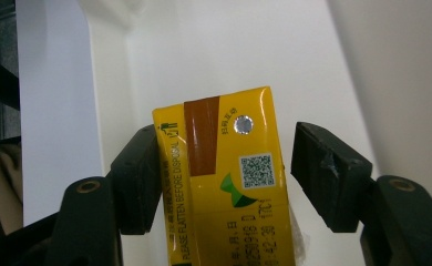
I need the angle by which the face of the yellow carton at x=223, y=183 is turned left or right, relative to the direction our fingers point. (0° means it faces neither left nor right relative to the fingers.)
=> left by 12°
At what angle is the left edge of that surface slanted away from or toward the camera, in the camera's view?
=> away by 9°
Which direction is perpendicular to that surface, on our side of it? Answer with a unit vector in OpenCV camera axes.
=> (-0.18, -0.13, -0.98)
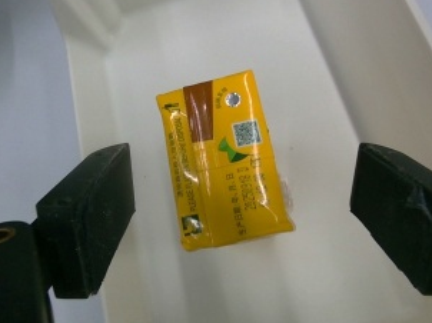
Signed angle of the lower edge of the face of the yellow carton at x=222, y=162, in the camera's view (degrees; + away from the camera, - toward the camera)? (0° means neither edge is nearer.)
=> -11
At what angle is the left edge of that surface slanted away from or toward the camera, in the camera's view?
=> away by 6°
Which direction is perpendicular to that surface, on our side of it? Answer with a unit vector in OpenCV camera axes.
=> (-0.13, -0.19, -0.97)
